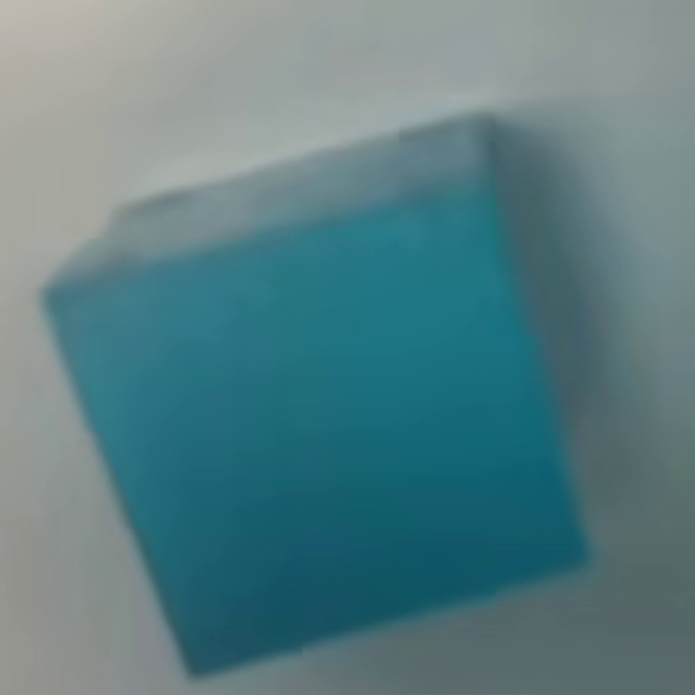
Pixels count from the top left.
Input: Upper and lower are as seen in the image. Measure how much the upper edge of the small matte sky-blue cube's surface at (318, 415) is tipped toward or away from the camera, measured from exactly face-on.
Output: Toward by 16 deg.
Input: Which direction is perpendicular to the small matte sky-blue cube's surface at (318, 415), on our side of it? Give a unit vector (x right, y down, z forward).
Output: (-0.04, 0.24, -0.97)
